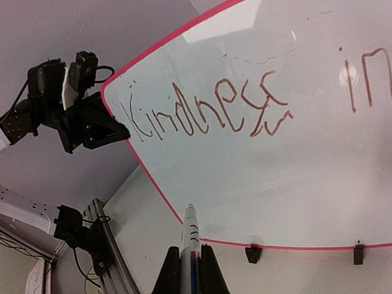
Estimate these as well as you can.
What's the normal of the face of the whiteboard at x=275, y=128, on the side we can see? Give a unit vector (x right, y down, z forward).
(-0.46, 0.53, -0.71)
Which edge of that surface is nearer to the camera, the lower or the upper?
upper
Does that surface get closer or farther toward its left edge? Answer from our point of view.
farther
